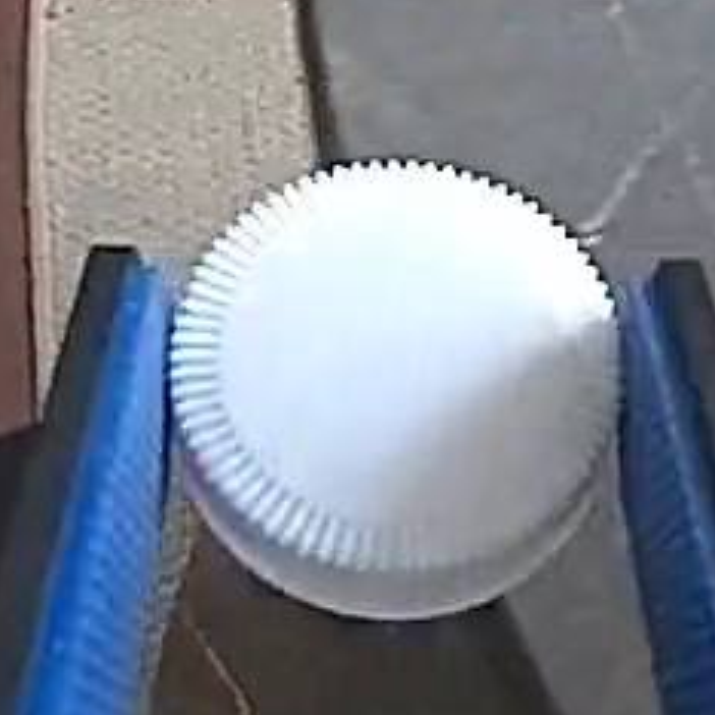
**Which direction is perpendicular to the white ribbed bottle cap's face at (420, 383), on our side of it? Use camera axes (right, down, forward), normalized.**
[0.09, -0.37, -0.92]

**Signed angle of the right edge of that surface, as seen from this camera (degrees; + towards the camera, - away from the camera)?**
-7

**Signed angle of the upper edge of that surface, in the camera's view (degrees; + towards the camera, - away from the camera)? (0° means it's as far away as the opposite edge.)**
-21

